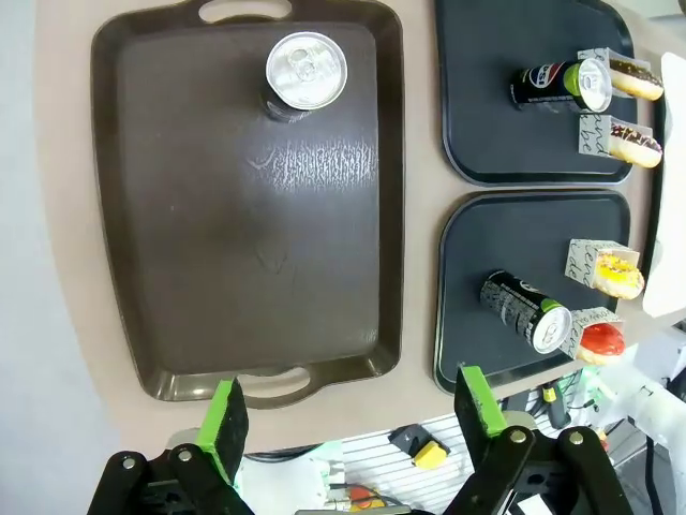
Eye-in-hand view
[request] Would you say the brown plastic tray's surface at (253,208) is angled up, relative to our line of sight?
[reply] No
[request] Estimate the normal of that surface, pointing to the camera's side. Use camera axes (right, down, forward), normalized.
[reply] (0.22, 0.29, -0.93)
